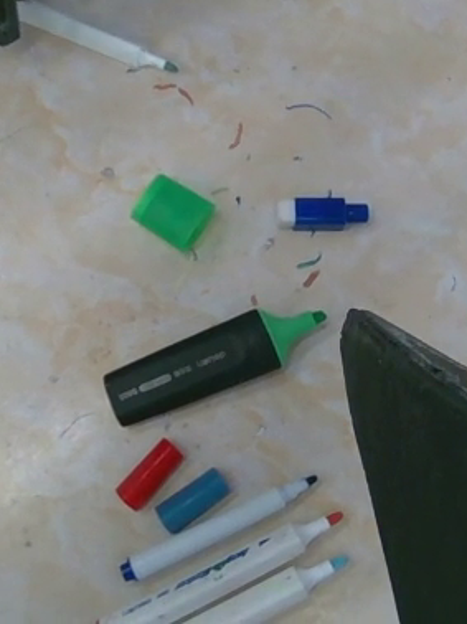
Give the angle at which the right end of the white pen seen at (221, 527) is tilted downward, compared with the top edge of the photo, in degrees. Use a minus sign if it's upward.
-27
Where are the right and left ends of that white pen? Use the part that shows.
(317, 478) and (122, 576)
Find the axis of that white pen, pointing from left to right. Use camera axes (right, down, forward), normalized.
x=0.89, y=-0.43, z=0.15
